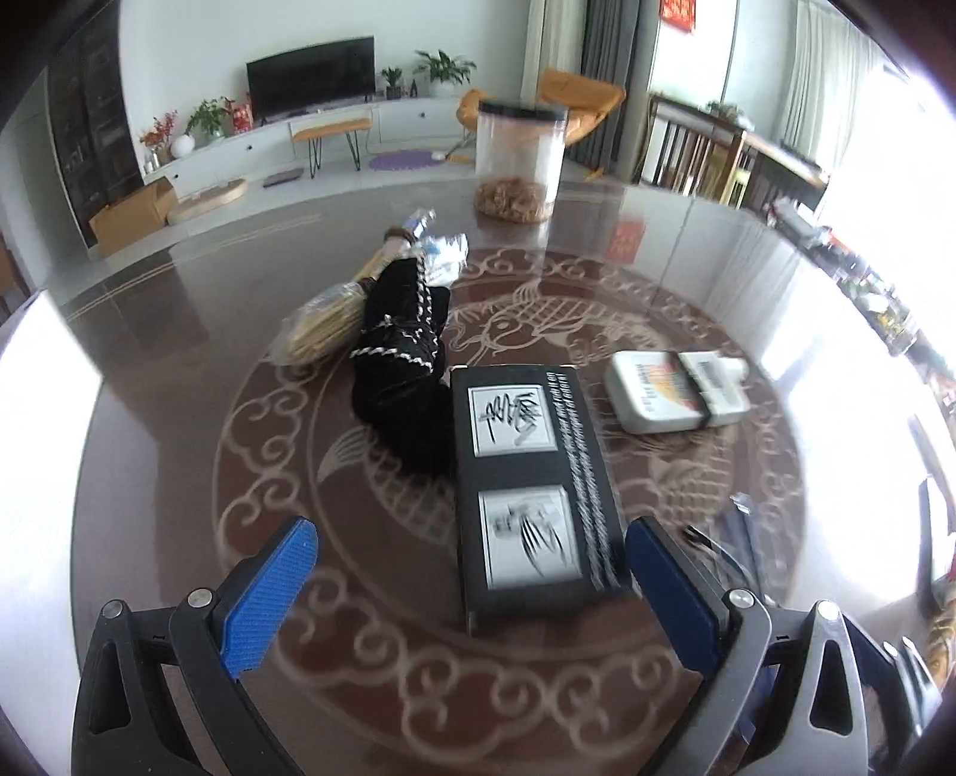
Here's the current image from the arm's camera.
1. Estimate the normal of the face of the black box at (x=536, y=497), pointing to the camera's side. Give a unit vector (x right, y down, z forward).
x=0.07, y=-0.63, z=-0.77
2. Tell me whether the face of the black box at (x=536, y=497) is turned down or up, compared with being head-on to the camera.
Up.
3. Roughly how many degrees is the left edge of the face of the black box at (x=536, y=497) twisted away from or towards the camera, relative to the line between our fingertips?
2° towards the camera.
